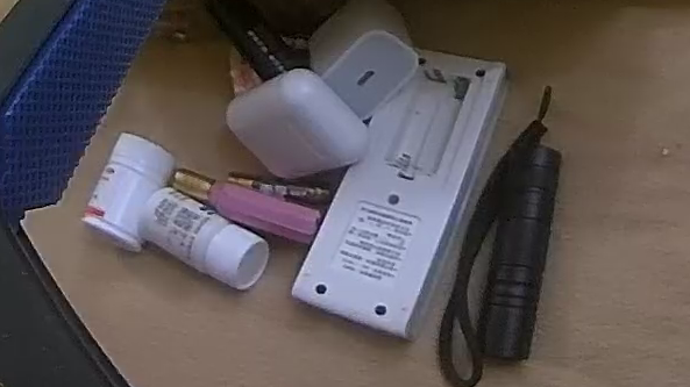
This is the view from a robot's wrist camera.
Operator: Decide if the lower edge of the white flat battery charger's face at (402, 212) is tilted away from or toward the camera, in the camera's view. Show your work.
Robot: Normal (right, down, forward): (-0.26, -0.32, -0.91)
Result: toward
